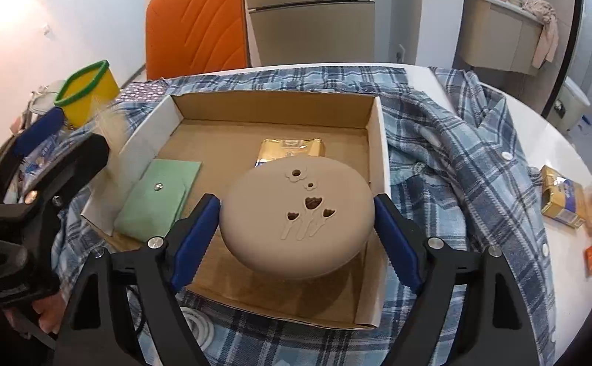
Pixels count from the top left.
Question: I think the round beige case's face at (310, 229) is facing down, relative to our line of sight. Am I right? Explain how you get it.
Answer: Normal (right, down, forward): (-0.10, -0.72, -0.68)
Result: no

